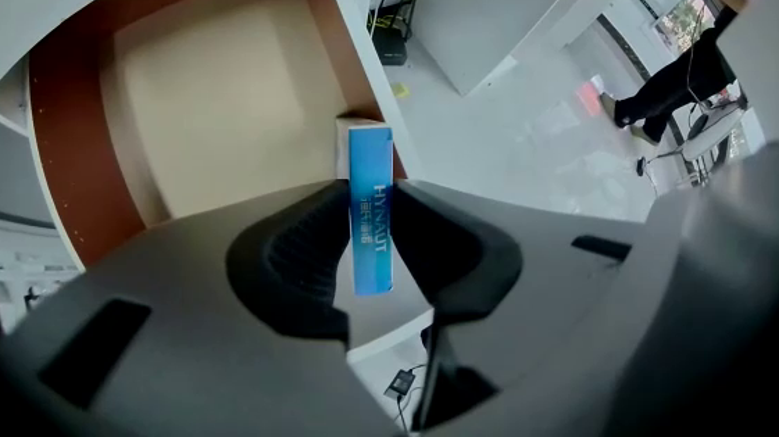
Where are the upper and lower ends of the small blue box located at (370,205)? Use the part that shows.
(368,124) and (374,294)
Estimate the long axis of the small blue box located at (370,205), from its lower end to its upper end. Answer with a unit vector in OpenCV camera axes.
[-0.01, -0.87, -0.50]
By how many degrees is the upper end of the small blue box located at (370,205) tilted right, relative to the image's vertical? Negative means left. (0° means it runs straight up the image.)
-2
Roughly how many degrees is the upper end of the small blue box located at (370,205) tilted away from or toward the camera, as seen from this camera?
31° toward the camera.
